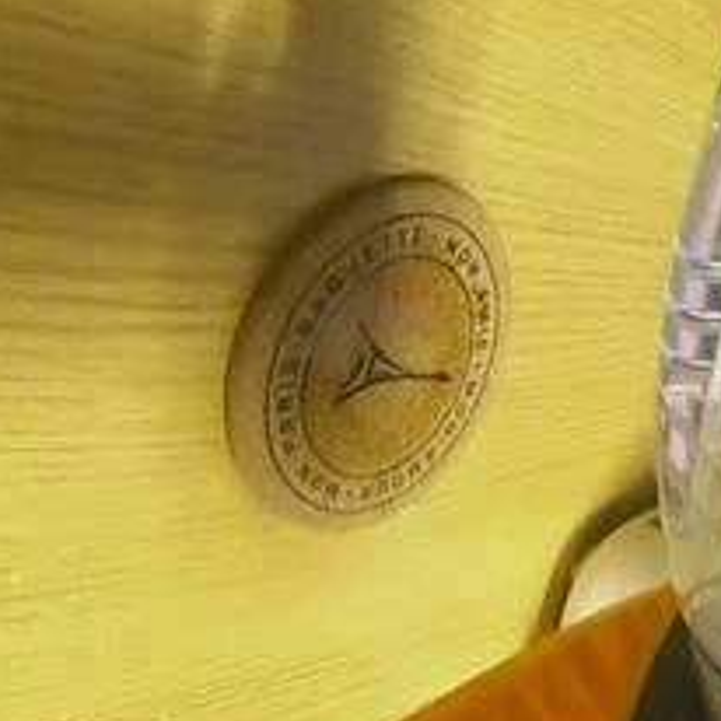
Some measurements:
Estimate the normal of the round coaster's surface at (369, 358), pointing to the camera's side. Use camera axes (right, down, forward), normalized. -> x=0.70, y=0.30, z=-0.65
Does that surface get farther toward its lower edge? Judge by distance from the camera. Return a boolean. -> true
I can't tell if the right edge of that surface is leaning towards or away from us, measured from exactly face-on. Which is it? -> away from us
